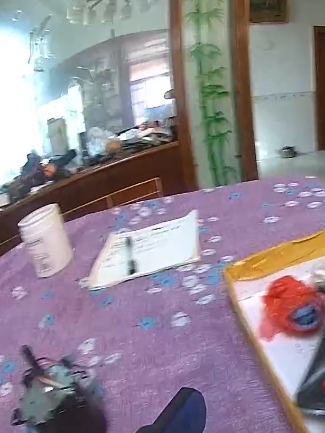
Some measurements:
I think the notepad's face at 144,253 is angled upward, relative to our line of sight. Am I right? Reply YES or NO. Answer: YES
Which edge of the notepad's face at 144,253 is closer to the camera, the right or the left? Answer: Right.
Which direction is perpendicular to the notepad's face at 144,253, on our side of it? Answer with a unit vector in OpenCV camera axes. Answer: [-0.26, -0.92, -0.29]
